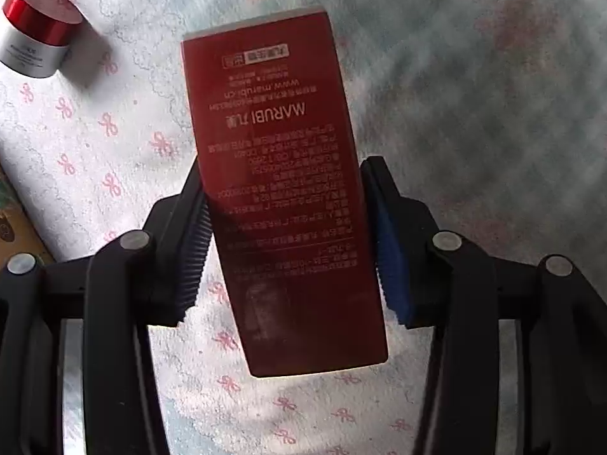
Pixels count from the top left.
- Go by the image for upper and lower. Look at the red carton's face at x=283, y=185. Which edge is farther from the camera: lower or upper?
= Lower.
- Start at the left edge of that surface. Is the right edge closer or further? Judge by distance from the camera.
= Closer.
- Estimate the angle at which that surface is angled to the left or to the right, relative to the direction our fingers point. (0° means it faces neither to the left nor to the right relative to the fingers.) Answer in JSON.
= {"direction": "left", "degrees": 9}
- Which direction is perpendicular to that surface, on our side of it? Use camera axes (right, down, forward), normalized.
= (-0.11, 0.28, -0.95)
